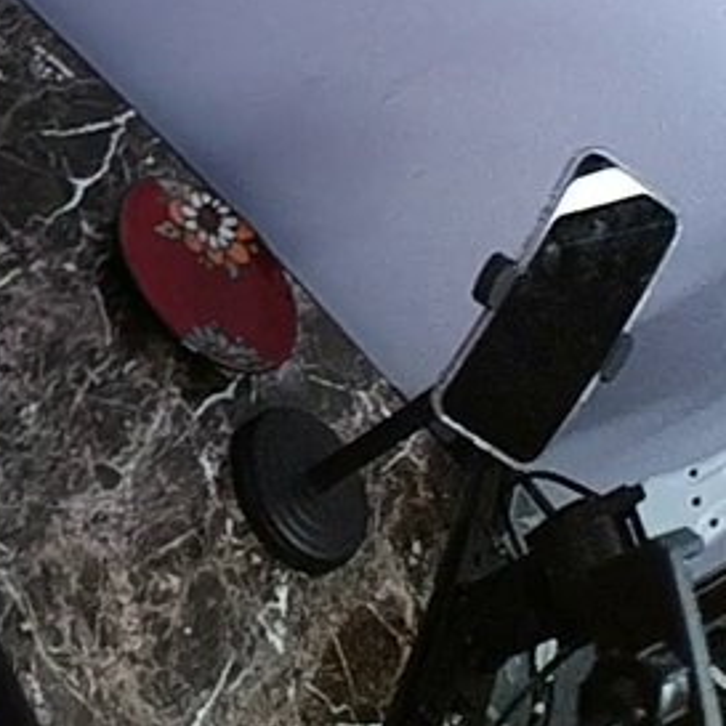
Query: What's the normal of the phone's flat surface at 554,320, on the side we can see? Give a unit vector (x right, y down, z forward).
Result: (0.17, 0.29, -0.94)
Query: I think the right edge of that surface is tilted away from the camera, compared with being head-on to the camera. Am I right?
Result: yes
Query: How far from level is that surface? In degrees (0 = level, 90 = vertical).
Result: 65°
